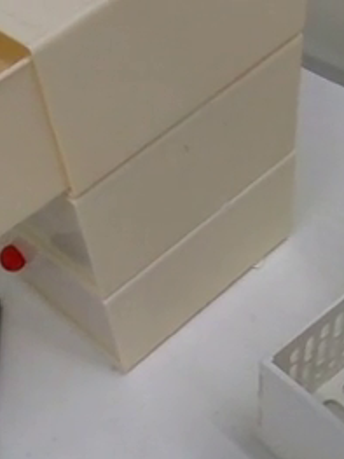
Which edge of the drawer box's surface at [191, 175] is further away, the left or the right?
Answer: right
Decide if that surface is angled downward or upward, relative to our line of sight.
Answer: down
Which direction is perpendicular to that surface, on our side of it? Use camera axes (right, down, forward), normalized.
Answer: x=0.68, y=0.47, z=-0.55
